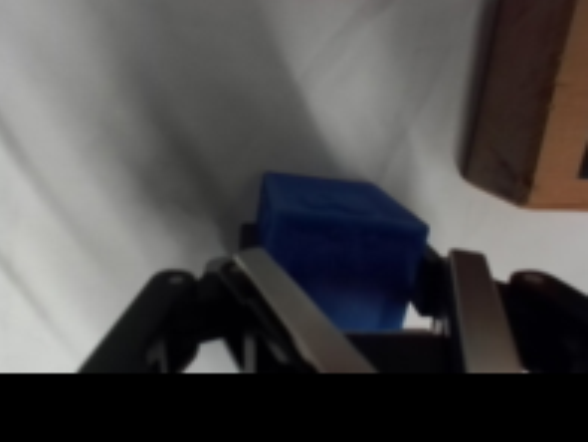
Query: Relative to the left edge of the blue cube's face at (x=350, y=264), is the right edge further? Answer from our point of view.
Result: yes
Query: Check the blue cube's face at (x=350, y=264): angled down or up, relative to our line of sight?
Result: down
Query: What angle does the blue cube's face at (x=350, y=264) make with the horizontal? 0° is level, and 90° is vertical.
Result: 4 degrees
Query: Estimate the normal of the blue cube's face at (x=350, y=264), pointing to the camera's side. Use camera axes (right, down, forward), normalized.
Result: x=0.13, y=0.29, z=-0.95
